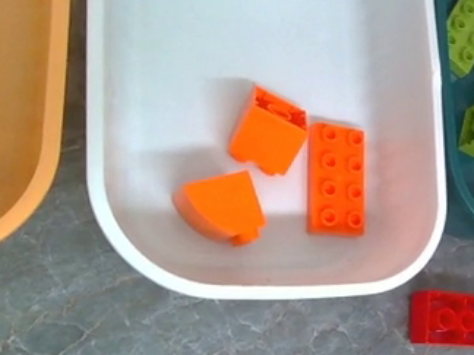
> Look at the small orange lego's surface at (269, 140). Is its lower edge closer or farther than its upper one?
farther
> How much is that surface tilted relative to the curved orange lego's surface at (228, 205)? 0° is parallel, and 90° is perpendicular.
39°
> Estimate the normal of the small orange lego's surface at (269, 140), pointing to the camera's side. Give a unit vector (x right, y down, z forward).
x=-0.02, y=0.45, z=-0.89
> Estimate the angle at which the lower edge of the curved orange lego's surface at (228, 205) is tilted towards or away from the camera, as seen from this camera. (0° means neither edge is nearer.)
towards the camera by 7°
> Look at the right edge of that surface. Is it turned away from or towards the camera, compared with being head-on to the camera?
away from the camera
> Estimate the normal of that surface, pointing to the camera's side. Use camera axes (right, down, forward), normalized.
x=0.26, y=-0.15, z=-0.95
